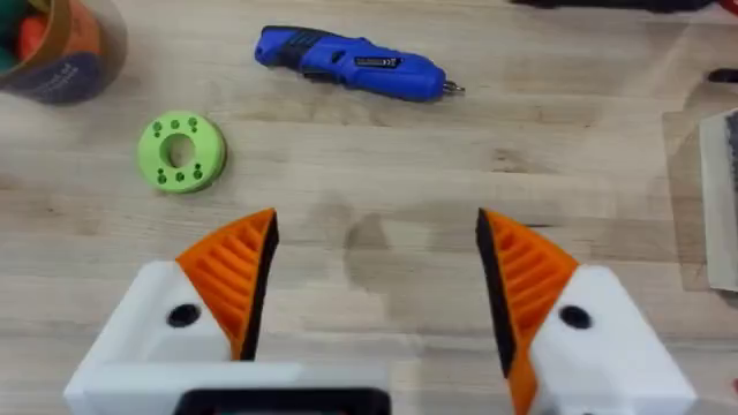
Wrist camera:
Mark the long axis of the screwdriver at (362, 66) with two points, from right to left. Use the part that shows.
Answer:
(463, 92) and (256, 40)
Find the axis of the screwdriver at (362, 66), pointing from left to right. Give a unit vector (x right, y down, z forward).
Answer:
(0.96, 0.26, -0.06)
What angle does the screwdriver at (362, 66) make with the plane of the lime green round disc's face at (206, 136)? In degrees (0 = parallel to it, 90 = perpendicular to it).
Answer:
2 deg
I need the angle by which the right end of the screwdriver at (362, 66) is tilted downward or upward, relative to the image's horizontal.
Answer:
14 deg down
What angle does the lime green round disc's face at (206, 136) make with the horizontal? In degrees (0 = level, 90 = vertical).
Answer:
0 deg
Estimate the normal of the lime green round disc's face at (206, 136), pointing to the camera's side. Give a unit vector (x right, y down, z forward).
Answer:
(-0.02, -0.06, -1.00)
